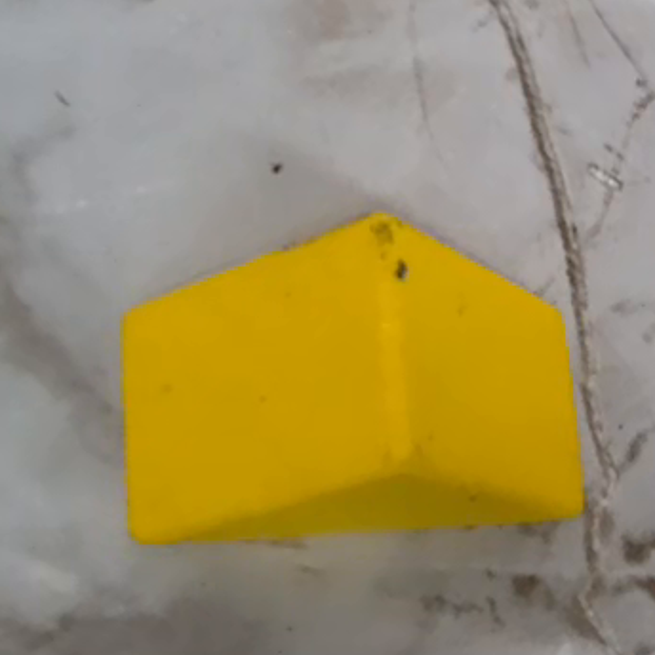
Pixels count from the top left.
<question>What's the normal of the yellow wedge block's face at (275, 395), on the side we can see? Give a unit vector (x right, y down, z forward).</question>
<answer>[-0.64, -0.22, -0.73]</answer>
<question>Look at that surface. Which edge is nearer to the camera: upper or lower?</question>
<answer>The lower edge.</answer>
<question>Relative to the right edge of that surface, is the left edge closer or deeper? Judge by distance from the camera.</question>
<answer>Deeper.</answer>
